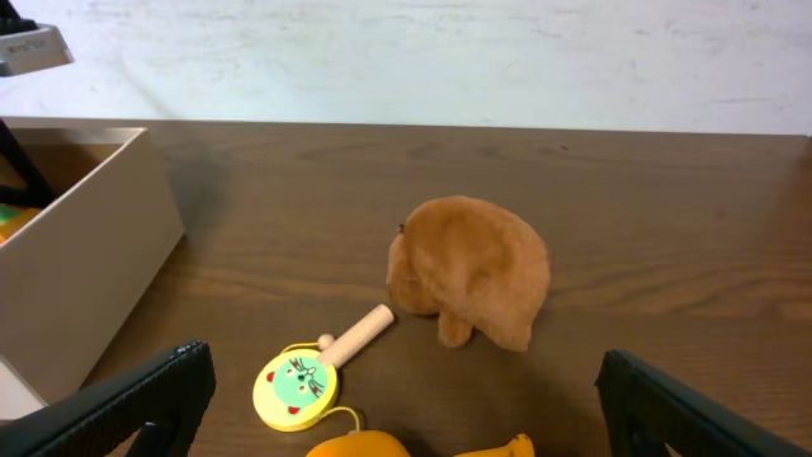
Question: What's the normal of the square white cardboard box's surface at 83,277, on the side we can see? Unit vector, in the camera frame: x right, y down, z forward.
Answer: [1.00, 0.04, 0.05]

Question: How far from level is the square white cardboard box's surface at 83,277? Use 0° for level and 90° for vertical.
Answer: 87°

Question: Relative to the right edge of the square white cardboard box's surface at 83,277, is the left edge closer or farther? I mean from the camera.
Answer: closer

